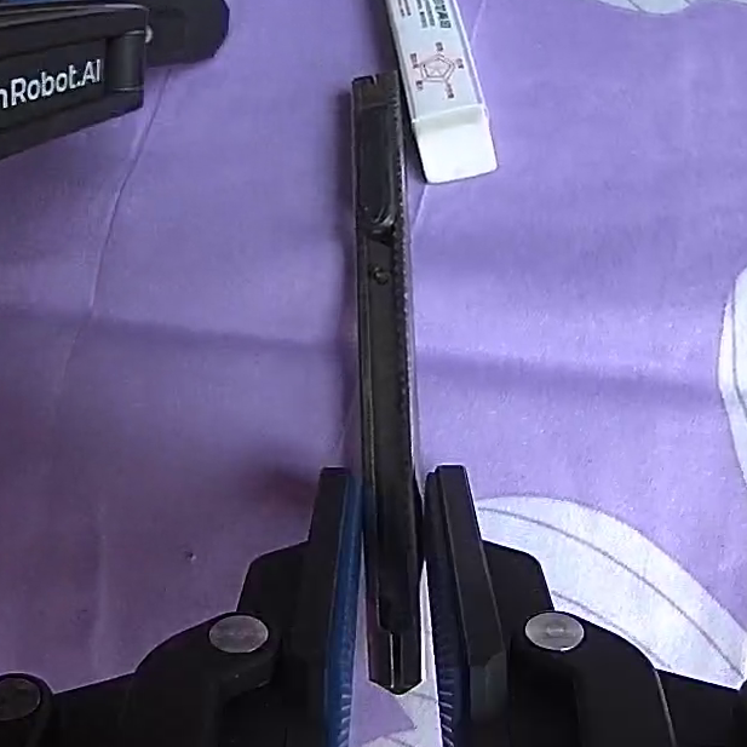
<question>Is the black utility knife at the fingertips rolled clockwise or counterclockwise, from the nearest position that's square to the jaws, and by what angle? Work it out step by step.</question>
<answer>Ends: upper (374, 72); lower (399, 694)
Axis, lower to upper (right, down, forward): [-0.03, -0.96, 0.28]
Fingers: [0.02, -0.35, 0.93]
Result: counterclockwise by 3°</answer>
